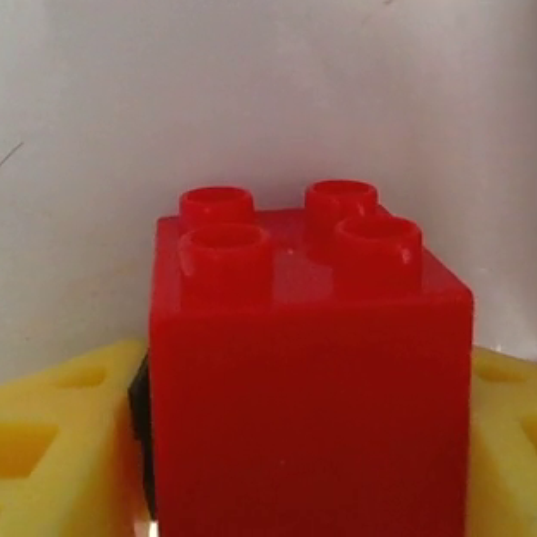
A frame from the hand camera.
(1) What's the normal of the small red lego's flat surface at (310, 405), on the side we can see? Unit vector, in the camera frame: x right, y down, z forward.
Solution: [0.03, 0.39, -0.92]
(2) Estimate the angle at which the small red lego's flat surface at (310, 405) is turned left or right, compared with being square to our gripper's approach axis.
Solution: Right by 3°
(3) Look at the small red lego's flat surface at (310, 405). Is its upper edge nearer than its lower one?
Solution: Yep
